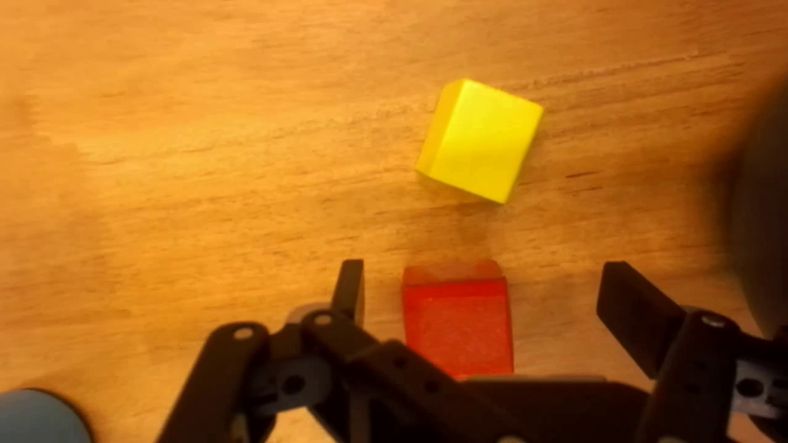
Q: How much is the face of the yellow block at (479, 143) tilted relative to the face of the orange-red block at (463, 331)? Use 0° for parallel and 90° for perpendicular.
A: 1°
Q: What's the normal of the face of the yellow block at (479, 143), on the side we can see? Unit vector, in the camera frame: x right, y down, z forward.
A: (-0.05, 0.16, -0.99)
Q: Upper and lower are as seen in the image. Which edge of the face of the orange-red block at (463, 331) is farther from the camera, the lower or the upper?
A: lower
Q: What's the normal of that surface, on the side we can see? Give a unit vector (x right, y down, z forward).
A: (-0.08, 0.16, -0.98)
